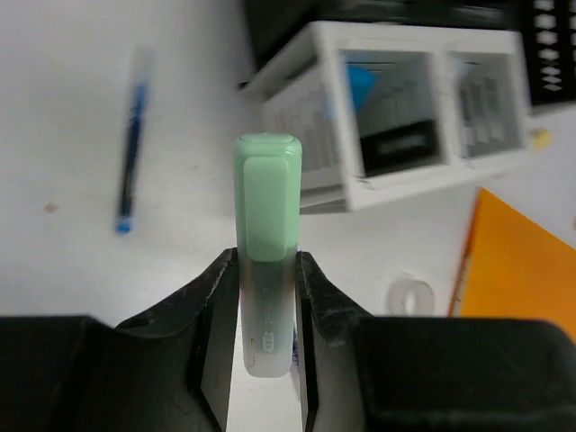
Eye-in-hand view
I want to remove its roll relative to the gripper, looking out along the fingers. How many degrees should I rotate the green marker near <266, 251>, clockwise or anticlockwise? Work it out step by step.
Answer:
Ends: upper <266, 133>; lower <267, 376>
Axis, lower to upper (right, down, forward): x=0.03, y=-0.89, z=-0.46
Fingers: x=0.00, y=-0.77, z=0.64
Result: turn it anticlockwise by 1 degree
